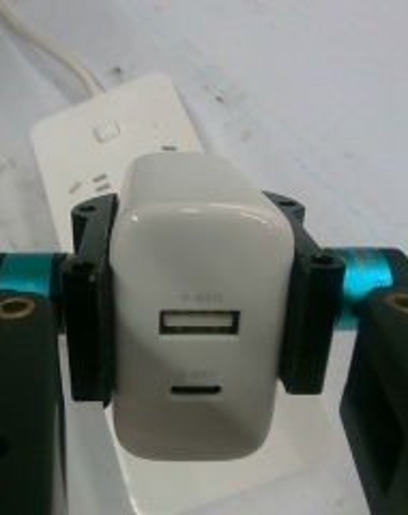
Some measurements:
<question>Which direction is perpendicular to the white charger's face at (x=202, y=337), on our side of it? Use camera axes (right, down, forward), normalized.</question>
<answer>[0.09, 0.35, -0.93]</answer>
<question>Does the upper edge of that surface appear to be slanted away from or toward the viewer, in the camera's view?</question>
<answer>toward the viewer</answer>
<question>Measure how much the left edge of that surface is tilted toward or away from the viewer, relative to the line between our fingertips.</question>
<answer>2° away from the viewer</answer>
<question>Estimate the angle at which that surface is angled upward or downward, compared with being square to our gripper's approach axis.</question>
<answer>2° downward</answer>
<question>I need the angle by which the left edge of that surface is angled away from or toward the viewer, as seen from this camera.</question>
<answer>5° toward the viewer</answer>
